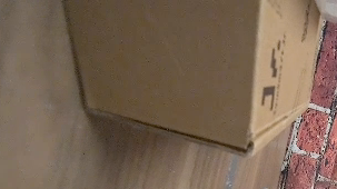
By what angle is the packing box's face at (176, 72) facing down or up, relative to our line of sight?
down by 3 degrees
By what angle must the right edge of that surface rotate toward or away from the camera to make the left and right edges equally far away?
turn it away from the camera by 33 degrees
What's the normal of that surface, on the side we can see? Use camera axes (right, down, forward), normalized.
x=-0.57, y=0.11, z=-0.82
